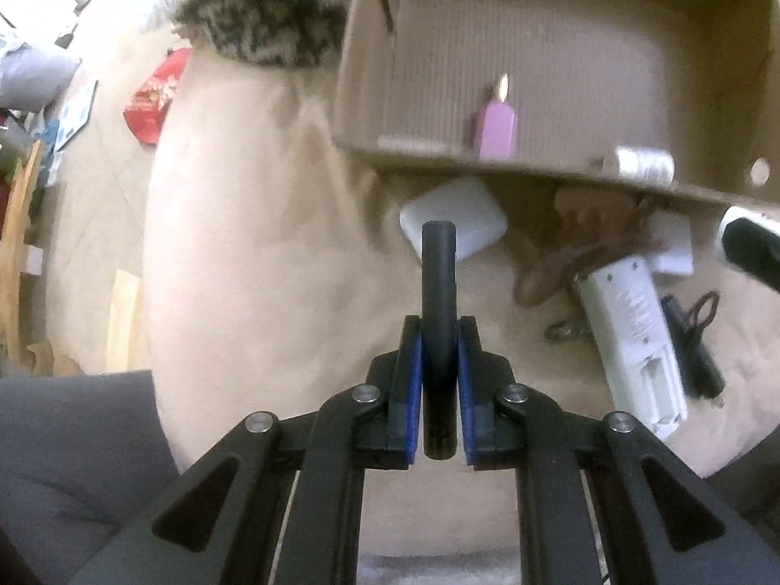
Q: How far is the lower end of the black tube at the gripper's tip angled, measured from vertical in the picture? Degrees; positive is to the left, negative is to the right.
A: 0
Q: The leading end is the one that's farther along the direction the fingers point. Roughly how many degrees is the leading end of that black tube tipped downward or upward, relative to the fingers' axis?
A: 66° upward.
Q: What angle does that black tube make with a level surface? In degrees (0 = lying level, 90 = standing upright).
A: 4°.
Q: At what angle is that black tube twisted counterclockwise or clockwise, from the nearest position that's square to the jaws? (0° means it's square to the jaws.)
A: 0°.
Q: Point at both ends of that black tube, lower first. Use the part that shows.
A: (439, 459) and (441, 222)
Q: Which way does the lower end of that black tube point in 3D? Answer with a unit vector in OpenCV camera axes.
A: x=-0.02, y=1.00, z=0.01
